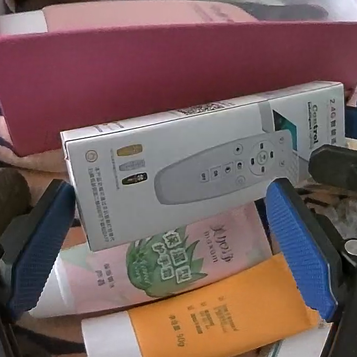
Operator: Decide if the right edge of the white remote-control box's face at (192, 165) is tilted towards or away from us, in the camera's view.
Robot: away from us
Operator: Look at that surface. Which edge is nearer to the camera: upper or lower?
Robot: the upper edge
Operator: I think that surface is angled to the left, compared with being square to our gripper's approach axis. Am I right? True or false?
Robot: false
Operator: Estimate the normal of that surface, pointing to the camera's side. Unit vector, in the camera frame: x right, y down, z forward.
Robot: x=0.39, y=0.20, z=-0.90
